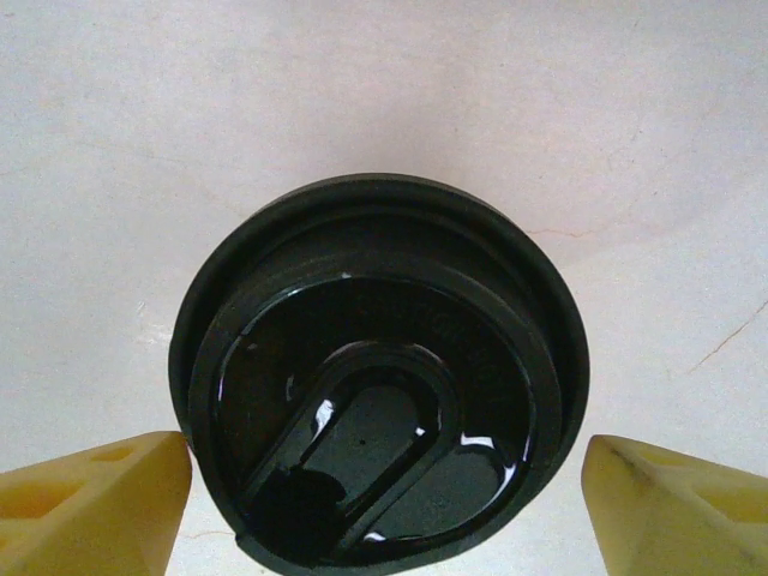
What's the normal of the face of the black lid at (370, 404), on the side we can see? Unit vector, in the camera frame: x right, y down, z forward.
x=-0.01, y=0.29, z=-0.96
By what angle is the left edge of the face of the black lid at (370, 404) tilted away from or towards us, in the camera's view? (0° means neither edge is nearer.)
2° away
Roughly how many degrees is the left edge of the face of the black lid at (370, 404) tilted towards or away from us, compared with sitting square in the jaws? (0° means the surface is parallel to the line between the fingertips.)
0°
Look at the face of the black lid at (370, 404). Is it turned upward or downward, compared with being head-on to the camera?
down
